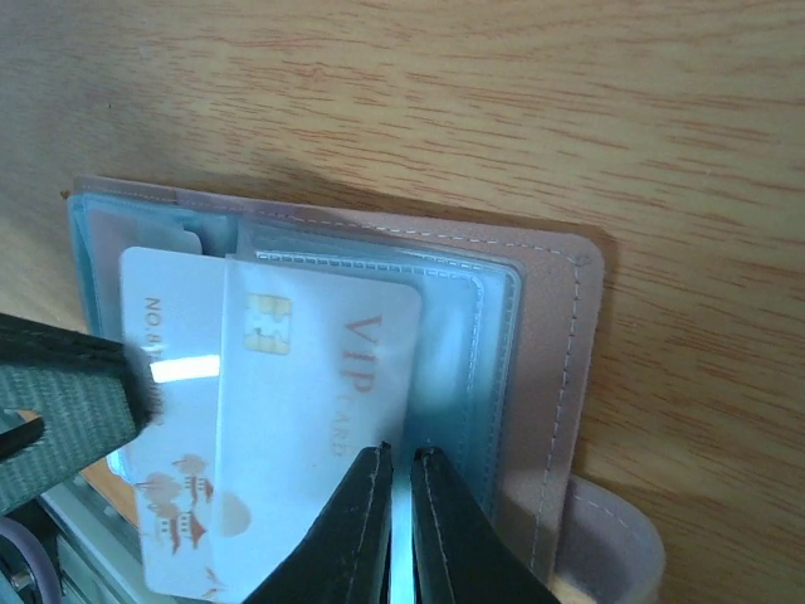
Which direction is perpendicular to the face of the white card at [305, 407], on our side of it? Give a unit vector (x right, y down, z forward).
(-0.11, 0.24, -0.96)
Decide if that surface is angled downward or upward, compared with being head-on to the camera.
down
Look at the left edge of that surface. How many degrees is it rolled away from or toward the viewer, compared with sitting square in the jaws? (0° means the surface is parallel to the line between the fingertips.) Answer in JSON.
{"direction": "away", "degrees": 6}
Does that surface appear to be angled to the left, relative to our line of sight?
yes
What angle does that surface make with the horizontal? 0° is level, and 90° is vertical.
27°
